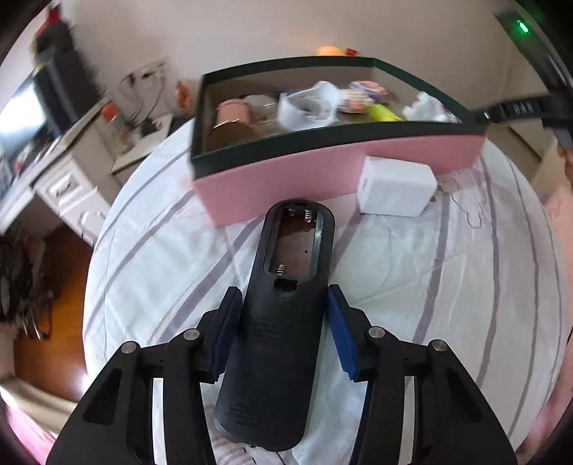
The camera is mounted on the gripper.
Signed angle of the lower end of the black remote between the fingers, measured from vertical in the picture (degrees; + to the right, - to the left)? -11
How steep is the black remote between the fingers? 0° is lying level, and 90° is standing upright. 0 degrees.
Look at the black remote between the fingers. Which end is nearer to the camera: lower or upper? Lower.
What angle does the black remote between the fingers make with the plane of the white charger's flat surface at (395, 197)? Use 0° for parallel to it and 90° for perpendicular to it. 85 degrees.
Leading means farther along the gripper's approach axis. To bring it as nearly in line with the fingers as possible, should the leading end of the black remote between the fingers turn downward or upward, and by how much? Turn it down by 41 degrees.
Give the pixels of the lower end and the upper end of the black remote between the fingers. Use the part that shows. (254, 448) and (302, 198)
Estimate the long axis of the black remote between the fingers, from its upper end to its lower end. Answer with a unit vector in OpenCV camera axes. [-0.16, 0.81, -0.56]
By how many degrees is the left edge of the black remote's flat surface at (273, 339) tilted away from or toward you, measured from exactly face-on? Away by 4 degrees.
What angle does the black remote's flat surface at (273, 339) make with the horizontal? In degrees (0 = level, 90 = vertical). 2 degrees.
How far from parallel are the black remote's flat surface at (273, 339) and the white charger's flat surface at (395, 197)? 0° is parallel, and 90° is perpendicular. 89 degrees.
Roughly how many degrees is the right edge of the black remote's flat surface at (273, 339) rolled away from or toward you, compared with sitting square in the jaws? Toward by 3 degrees.
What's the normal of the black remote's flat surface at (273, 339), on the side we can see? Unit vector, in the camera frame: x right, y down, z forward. [-0.02, -0.58, -0.82]
